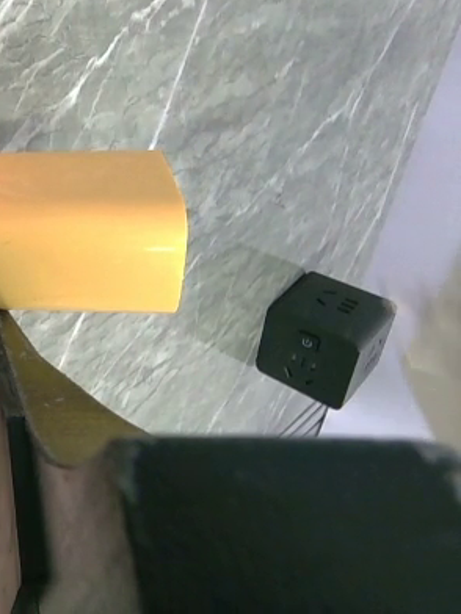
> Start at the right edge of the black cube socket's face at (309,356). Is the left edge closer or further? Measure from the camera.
Further.
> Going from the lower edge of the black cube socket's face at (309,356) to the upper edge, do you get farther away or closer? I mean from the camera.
Closer.
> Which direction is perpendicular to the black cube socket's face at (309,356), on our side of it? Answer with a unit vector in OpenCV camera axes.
x=-0.51, y=0.45, z=-0.73
